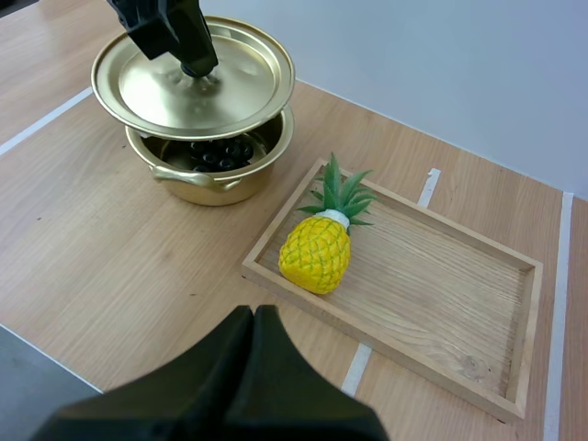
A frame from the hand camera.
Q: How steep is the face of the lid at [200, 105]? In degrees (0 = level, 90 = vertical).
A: 10 degrees
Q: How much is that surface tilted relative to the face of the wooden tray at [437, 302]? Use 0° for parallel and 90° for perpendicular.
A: 9 degrees
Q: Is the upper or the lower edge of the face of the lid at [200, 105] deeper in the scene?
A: upper
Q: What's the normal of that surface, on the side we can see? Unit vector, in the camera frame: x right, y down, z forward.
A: [0.14, -0.41, -0.90]
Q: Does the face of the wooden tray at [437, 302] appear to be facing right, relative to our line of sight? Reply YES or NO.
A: YES
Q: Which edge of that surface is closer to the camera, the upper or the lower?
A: lower
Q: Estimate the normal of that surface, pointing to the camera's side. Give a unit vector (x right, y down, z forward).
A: [0.09, -0.55, -0.83]
